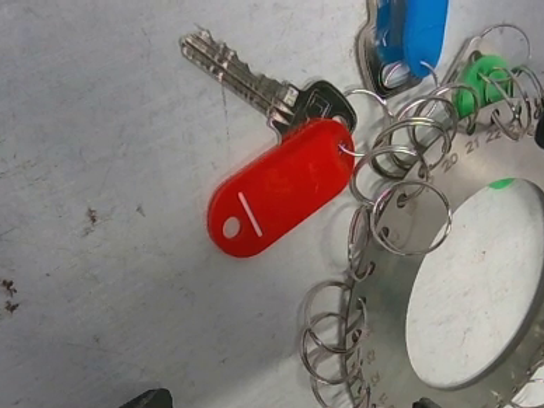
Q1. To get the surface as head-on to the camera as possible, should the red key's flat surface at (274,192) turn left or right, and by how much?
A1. Turn it left by 29°

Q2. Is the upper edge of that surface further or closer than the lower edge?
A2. Closer

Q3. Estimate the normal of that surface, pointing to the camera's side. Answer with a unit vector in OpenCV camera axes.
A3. [0.48, 0.20, -0.86]

